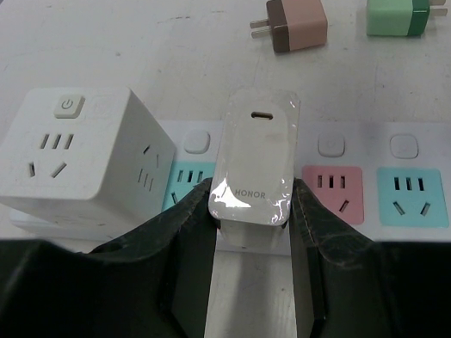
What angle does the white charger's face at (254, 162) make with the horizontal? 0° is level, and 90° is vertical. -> 8 degrees
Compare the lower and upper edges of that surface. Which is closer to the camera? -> Lower
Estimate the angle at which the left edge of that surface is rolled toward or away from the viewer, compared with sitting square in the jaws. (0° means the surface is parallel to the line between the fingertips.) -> 0 degrees
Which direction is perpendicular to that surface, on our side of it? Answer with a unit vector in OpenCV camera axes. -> (-0.12, -0.37, -0.92)
